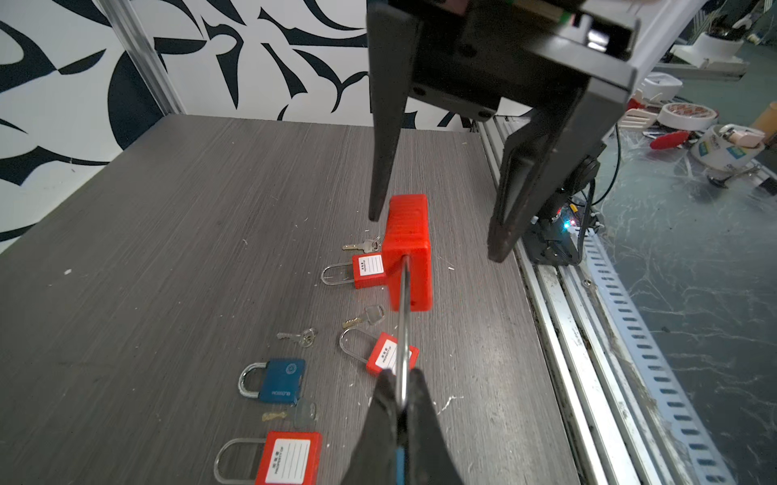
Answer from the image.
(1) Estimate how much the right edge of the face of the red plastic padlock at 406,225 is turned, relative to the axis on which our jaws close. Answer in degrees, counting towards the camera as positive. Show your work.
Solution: Normal (right, down, forward): [-0.09, -0.80, -0.60]
Line between the fingertips: [1.00, 0.00, -0.03]
Result: 4
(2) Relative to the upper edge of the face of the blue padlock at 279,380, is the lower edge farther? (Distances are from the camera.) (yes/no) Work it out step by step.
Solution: Normal (right, down, forward): [0.01, -0.62, -0.78]
Result: No.
